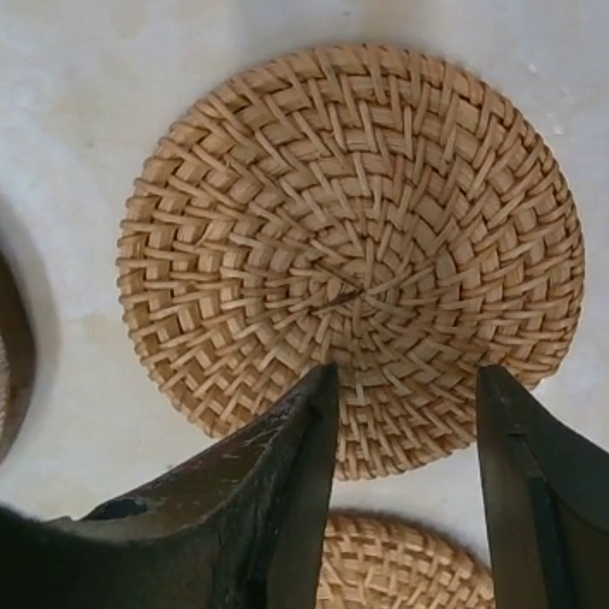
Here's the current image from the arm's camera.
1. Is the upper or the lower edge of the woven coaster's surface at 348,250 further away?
The lower edge.
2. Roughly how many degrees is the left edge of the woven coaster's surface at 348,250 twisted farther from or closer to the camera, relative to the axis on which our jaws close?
Closer to the camera by 5°.
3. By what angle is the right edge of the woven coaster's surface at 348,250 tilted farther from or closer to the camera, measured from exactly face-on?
Closer to the camera by 1°.
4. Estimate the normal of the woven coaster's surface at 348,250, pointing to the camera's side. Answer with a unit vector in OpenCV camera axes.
[-0.08, 0.31, -0.95]
